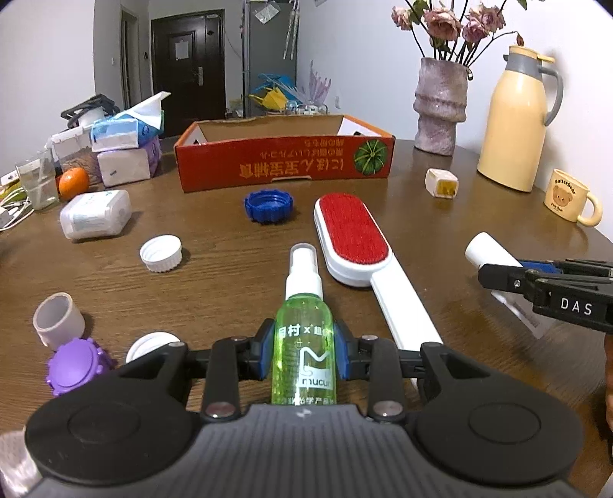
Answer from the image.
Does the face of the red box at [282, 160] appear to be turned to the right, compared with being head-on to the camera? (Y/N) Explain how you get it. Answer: Normal (right, down, forward): [0.22, 0.59, -0.78]
Result: Y
